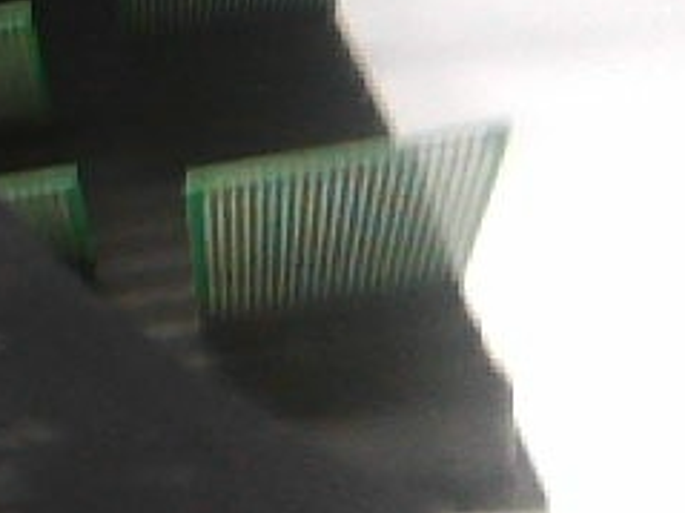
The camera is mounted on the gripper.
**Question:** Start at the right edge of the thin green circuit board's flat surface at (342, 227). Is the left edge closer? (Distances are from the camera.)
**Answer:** yes

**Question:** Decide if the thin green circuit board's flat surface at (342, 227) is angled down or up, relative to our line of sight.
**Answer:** down

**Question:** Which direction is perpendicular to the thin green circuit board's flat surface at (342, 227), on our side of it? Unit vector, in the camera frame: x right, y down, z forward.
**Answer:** (0.29, 0.88, -0.37)

